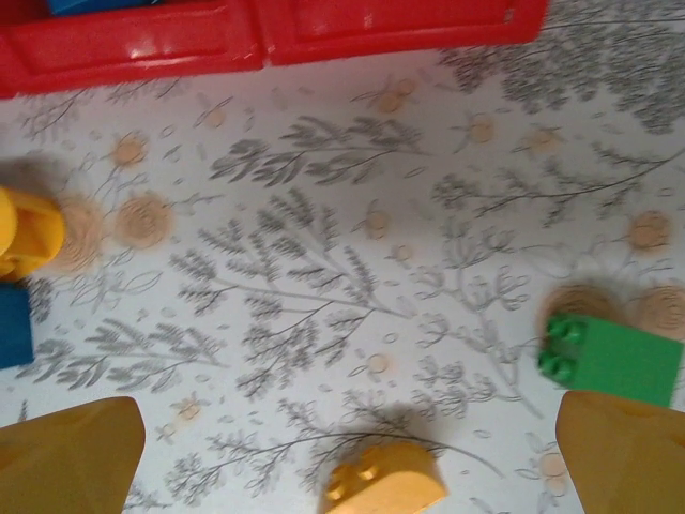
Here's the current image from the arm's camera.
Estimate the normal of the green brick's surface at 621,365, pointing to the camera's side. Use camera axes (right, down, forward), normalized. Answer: (-0.07, -0.05, -1.00)
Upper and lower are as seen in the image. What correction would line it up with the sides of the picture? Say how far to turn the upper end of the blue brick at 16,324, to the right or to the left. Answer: turn it 3° right
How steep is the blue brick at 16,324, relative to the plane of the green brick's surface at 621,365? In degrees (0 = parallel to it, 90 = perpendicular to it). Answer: 0°
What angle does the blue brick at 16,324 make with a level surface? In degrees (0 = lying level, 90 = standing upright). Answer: 1°
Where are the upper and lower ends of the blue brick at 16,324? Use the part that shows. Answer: 14,282 and 18,365
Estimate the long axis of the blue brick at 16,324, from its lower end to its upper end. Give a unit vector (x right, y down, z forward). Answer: (-0.10, -0.99, 0.06)
